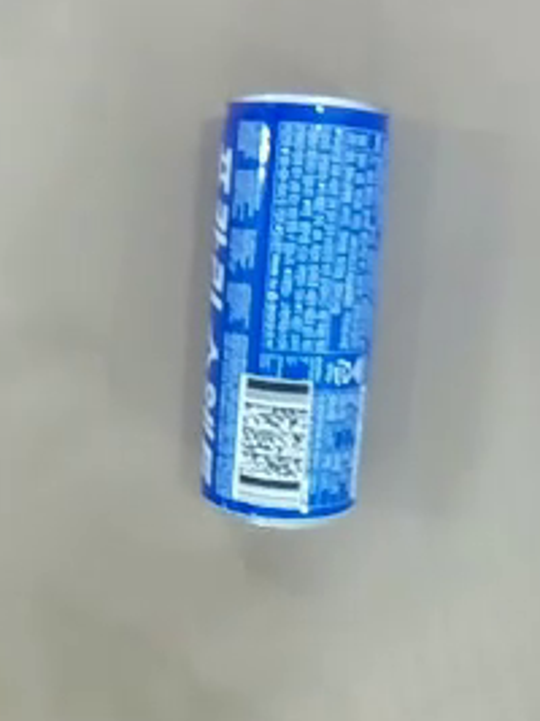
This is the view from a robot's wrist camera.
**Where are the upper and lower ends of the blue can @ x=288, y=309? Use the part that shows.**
x=301, y=95 and x=278, y=523

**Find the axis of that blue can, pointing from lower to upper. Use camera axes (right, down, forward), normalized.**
[0.05, -0.99, -0.16]

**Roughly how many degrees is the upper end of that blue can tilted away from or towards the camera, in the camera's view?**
6 degrees towards the camera

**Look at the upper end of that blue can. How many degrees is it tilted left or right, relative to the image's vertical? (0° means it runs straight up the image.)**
3 degrees right

